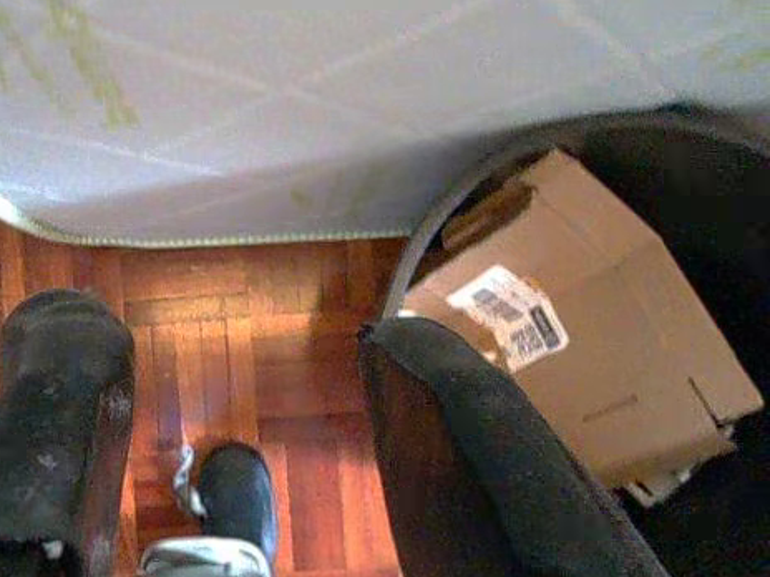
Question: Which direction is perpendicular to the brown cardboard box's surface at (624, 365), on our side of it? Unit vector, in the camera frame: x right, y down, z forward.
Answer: [-0.62, -0.01, -0.79]

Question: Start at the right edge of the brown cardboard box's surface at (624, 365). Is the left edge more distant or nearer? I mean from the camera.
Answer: more distant

